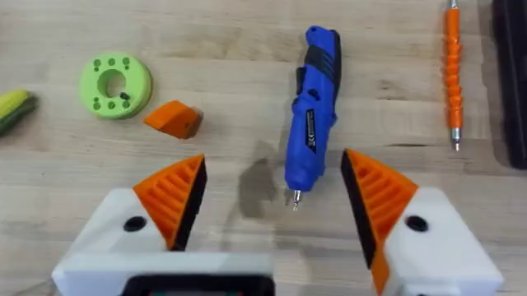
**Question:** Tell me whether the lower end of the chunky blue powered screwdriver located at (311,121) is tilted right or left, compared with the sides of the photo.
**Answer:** Left.

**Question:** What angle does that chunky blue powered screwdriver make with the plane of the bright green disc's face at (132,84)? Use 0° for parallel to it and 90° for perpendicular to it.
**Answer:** 3 degrees.

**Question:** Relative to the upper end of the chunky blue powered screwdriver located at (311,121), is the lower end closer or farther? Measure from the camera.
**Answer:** Closer.

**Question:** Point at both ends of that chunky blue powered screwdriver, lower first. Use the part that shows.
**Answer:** (296,210) and (327,27)

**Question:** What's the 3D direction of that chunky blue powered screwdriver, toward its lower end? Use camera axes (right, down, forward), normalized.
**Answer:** (-0.19, 0.97, -0.12)

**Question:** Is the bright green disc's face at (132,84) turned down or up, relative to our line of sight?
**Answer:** Up.

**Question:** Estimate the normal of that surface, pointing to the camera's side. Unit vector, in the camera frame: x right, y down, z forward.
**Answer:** (-0.04, -0.09, -1.00)

